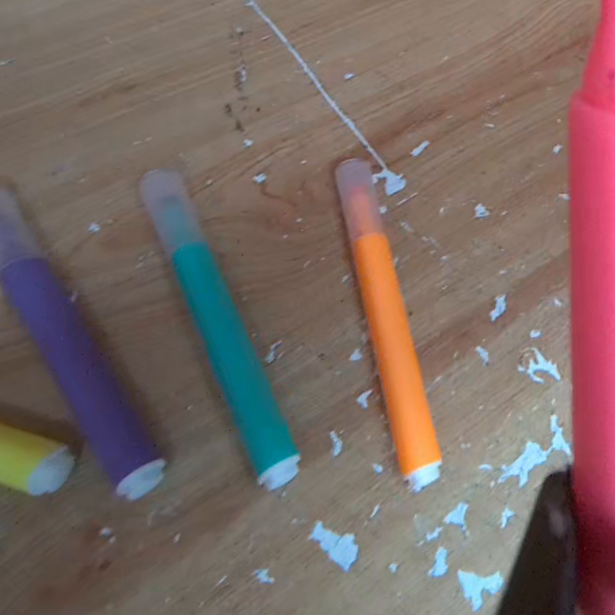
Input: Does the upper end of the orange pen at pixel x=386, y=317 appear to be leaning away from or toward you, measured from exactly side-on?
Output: away from me
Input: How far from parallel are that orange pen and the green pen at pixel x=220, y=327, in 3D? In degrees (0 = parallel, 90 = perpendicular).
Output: 12°
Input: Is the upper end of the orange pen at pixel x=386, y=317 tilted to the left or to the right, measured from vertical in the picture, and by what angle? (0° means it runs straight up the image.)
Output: to the left by 13°
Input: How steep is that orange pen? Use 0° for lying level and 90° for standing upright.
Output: 1°
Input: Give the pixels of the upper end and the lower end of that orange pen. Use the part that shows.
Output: x=348, y=159 and x=426, y=486
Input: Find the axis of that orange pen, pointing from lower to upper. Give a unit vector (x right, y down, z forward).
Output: [-0.22, -0.93, 0.28]
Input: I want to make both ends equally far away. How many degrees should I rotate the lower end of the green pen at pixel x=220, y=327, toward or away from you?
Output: turn it away from me by 21°
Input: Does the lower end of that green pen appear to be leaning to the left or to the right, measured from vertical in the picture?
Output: to the right
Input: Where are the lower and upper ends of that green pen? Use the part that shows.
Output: x=284, y=484 and x=155, y=170
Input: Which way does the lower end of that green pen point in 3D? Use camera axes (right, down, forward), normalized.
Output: [0.42, 0.85, -0.32]
